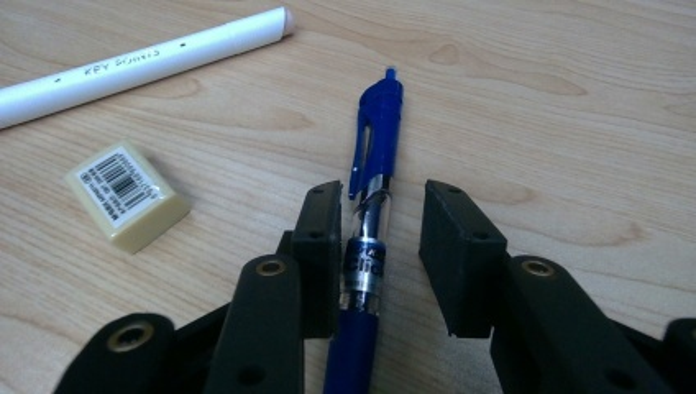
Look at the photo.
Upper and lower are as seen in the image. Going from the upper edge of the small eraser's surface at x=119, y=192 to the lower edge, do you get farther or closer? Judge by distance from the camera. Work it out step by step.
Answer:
Normal (right, down, forward): (-0.03, -0.48, -0.87)
Result: closer
